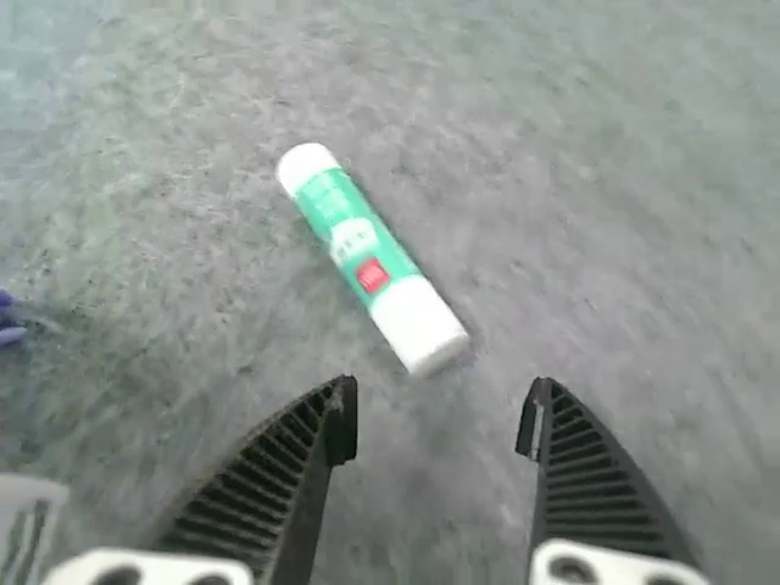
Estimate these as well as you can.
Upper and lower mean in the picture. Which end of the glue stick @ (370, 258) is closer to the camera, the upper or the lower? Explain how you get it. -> Ends: lower (443, 363); upper (294, 147)
Axis, upper to lower (right, down, forward): x=0.52, y=0.76, z=-0.40
Result: Lower.
